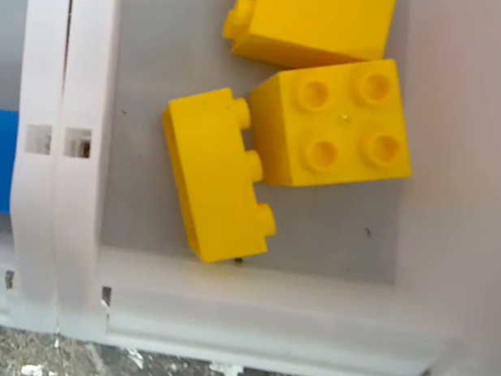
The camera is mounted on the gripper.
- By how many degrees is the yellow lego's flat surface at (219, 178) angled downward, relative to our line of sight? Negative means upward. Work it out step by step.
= Normal (right, down, forward): (0.19, 0.03, -0.98)
Result: 1
